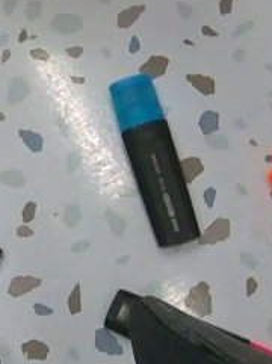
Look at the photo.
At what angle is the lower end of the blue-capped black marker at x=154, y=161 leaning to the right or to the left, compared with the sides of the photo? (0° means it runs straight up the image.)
Right by 18°
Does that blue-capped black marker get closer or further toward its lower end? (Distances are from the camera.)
Closer
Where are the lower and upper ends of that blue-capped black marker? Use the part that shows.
x=181, y=244 and x=127, y=78
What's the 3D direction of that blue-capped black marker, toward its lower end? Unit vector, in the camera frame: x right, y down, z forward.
(0.29, 0.92, -0.26)
